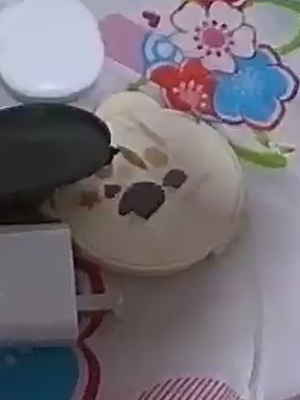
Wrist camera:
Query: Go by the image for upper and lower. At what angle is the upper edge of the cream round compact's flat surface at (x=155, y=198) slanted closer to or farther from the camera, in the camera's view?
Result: Farther by 21 degrees
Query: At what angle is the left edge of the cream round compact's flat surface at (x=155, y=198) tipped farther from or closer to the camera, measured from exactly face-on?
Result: Closer by 8 degrees
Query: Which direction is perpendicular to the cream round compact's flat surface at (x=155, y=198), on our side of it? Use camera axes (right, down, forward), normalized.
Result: x=0.13, y=-0.35, z=-0.93
